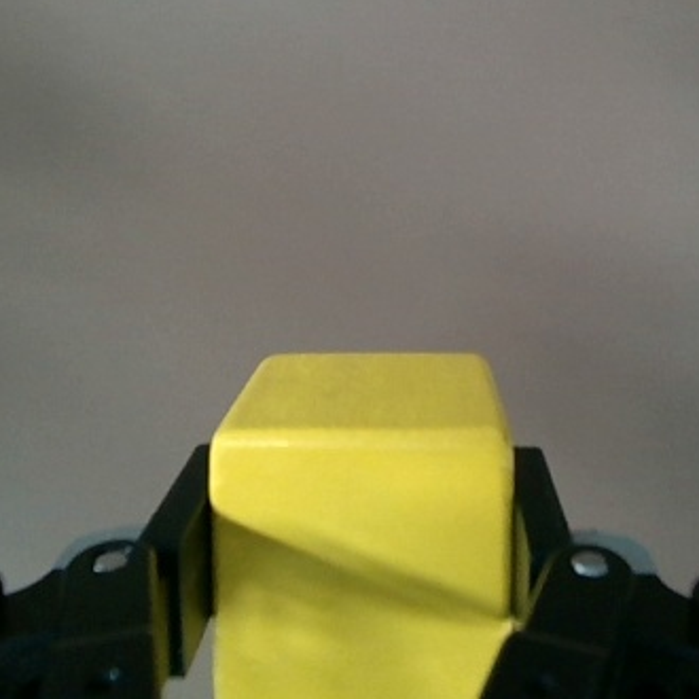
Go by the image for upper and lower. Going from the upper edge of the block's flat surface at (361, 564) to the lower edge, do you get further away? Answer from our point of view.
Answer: yes
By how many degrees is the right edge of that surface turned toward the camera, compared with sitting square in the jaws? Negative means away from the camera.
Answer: 1
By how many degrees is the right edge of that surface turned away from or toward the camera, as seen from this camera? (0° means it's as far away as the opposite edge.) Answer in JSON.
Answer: {"direction": "toward", "degrees": 5}
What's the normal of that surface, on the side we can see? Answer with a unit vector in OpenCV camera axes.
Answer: (-0.10, 0.24, -0.96)
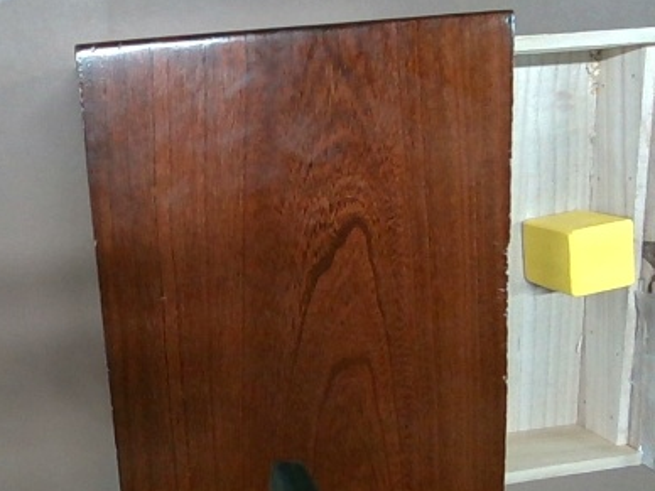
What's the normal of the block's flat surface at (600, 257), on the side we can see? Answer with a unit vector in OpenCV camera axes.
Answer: (0.40, 0.15, -0.91)
